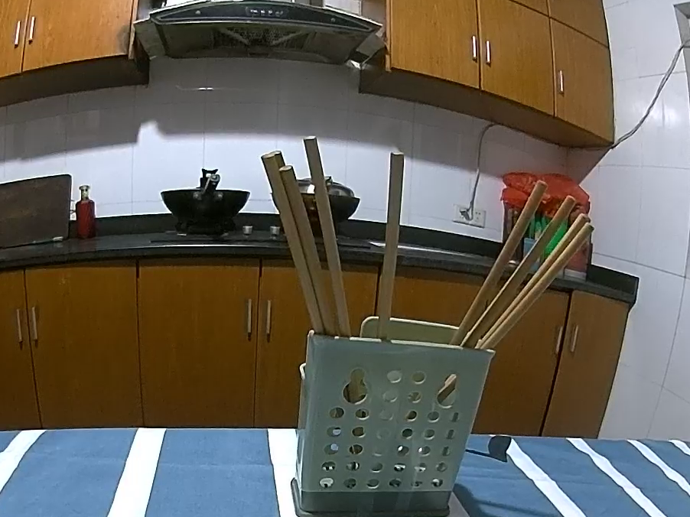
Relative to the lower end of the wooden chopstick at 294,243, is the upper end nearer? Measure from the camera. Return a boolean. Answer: true
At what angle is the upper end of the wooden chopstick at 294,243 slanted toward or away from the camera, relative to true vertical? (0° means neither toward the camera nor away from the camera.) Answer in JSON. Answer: {"direction": "toward", "degrees": 22}
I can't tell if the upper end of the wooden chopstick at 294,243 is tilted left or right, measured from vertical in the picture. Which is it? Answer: left
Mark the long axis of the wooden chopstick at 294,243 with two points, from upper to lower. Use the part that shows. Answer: 266,153 and 320,334
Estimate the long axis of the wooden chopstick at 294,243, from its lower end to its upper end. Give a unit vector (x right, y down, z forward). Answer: (-0.18, -0.88, -0.45)
